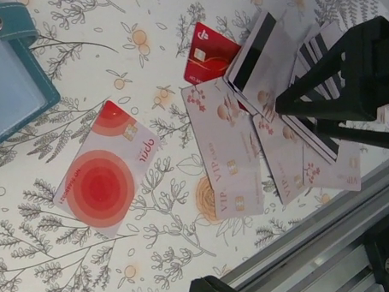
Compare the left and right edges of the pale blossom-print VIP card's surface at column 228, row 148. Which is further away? right
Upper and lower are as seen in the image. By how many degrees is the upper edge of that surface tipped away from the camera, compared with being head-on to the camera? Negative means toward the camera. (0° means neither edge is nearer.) 8
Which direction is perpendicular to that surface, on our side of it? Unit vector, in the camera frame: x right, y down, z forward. [0.66, -0.10, -0.74]
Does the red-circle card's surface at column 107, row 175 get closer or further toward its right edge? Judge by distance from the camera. further
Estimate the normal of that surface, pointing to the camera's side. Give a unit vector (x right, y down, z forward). [0.66, -0.11, -0.74]
